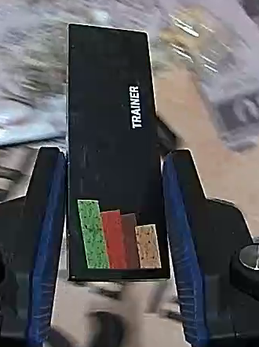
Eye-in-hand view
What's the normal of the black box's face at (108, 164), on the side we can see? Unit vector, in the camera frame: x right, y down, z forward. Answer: [0.21, -0.32, -0.92]
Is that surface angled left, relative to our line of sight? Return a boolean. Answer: false
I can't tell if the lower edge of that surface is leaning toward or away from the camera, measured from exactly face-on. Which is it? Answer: toward
